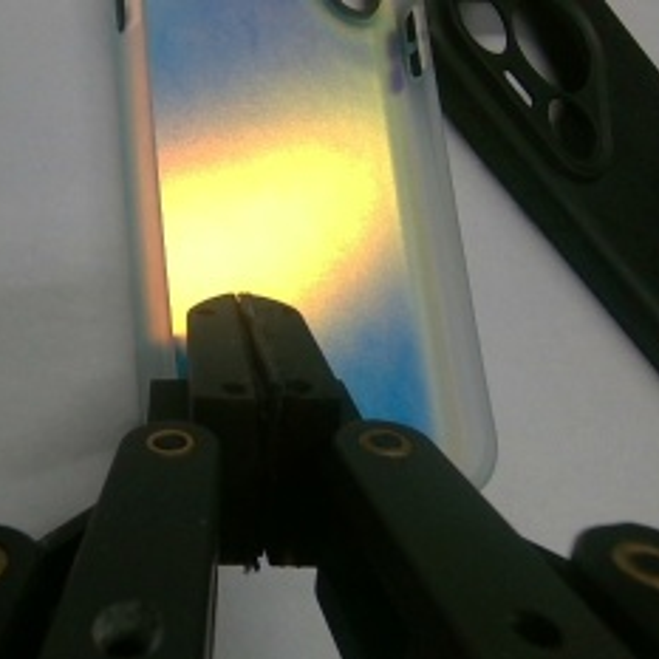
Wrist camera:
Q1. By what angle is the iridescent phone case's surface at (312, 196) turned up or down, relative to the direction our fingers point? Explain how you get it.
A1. Normal (right, down, forward): (0.60, -0.21, -0.77)
Fingers: (-0.23, -0.29, 0.93)
Result: 30° up.

